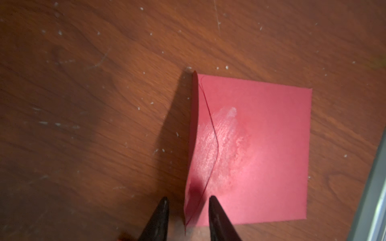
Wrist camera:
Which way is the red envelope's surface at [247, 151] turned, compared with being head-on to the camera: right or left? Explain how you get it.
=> Normal (right, down, forward): x=0.24, y=0.00, z=-0.97
Result: right
